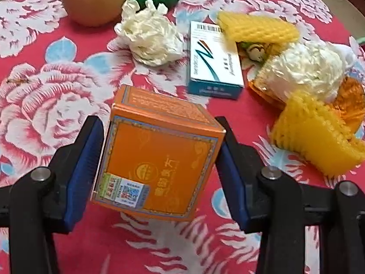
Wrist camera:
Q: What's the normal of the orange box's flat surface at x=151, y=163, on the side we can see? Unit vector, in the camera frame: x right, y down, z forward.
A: [0.11, 0.32, -0.94]
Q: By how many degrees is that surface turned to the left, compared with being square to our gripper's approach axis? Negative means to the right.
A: -1
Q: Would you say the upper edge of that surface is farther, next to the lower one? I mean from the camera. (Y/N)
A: N
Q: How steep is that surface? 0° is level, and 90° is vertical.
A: 50 deg
